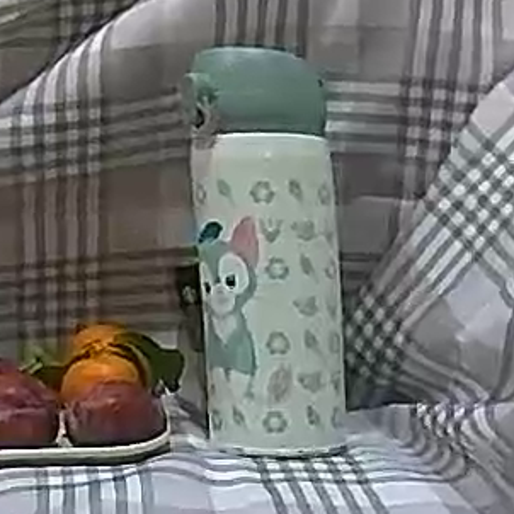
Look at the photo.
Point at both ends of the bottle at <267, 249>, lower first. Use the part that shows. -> <275, 453> and <251, 47>
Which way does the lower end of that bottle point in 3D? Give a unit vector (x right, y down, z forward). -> [0.02, 1.00, -0.01]
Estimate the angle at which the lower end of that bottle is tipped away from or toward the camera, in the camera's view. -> toward by 1°
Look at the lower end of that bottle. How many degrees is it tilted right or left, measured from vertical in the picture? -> right by 3°
